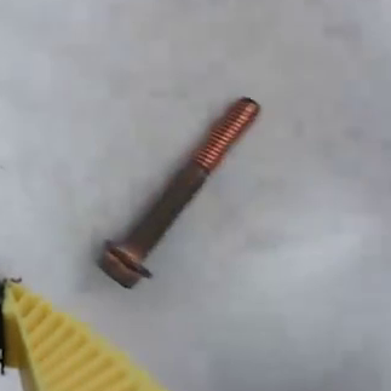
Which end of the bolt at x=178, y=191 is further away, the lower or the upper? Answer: upper
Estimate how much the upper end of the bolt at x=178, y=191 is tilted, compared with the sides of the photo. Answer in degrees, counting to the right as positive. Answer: 39
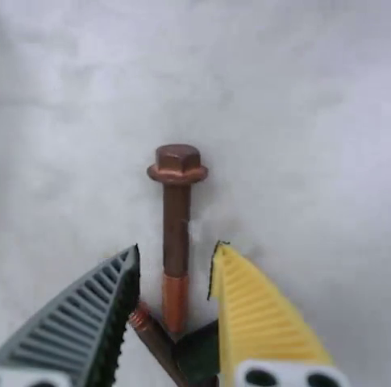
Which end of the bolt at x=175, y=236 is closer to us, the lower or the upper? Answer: upper
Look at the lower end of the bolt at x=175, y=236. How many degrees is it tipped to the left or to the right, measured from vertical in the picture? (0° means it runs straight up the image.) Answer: left by 1°
